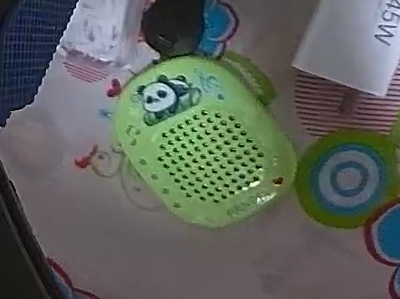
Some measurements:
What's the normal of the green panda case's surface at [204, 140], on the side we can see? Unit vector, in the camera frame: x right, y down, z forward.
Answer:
x=-0.16, y=0.22, z=-0.96
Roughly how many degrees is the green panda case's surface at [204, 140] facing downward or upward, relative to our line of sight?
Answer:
12 degrees down
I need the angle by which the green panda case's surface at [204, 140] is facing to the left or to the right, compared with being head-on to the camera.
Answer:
9 degrees left
